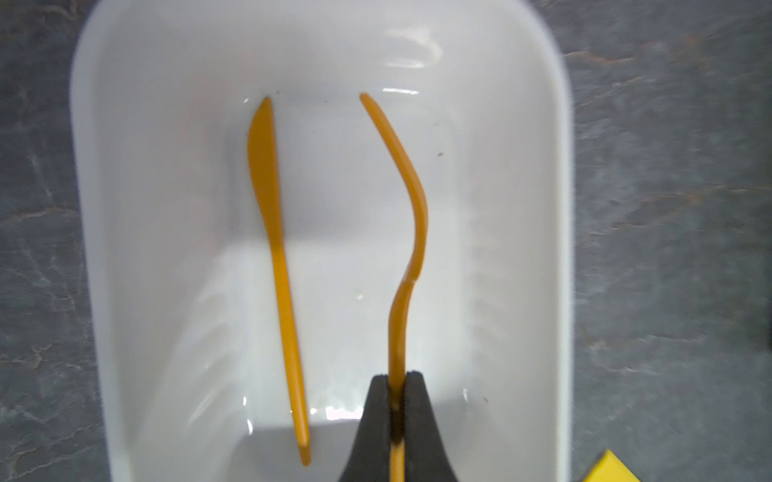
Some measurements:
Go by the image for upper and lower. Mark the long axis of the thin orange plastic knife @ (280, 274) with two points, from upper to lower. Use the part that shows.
(254, 96) and (308, 465)
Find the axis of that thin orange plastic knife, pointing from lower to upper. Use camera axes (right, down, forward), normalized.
x=-0.12, y=-0.99, z=-0.09
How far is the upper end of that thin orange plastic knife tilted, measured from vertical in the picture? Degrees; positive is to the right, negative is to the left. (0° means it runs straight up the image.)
-8
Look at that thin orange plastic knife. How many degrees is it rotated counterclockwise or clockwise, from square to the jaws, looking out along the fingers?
CCW by 7°
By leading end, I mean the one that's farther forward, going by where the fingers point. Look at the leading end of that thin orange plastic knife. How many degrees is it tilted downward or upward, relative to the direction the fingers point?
up by 68°
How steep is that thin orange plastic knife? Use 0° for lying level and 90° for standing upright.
0°
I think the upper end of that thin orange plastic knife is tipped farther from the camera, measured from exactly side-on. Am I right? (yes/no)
no
